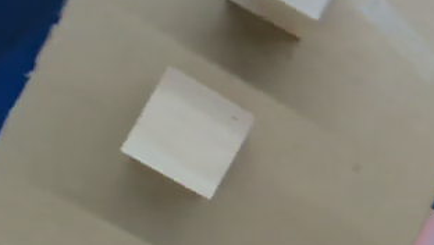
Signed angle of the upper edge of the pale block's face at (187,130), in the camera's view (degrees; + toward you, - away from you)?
-4

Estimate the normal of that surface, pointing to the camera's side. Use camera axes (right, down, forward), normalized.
x=0.05, y=-0.07, z=-1.00

